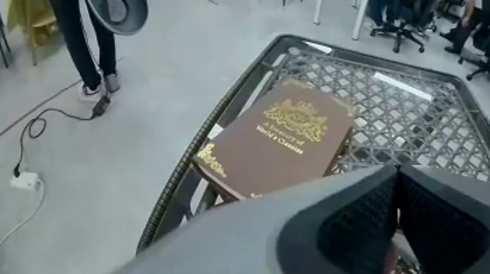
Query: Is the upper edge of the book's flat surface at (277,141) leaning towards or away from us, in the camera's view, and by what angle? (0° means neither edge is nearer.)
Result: 36° away from us
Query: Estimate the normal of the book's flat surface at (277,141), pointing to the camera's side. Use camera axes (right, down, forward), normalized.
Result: x=-0.12, y=-0.61, z=-0.79
